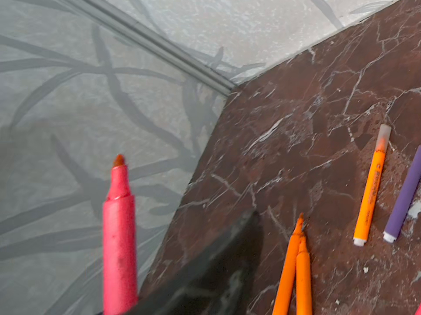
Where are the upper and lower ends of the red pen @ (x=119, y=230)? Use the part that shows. (x=118, y=154) and (x=120, y=314)
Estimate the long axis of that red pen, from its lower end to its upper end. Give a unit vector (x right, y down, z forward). (-0.14, -0.99, 0.04)
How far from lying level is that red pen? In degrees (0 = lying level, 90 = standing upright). 32°
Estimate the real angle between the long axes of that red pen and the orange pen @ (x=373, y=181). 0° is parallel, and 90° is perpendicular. 33°
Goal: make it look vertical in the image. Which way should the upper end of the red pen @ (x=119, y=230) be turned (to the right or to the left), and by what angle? turn it 1° to the right
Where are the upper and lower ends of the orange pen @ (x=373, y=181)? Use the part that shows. (x=386, y=124) and (x=358, y=246)
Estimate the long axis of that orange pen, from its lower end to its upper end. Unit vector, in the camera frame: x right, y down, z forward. (0.40, -0.90, 0.18)
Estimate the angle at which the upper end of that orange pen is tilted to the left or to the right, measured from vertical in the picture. 13° to the right
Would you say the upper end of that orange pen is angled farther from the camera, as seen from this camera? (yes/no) yes
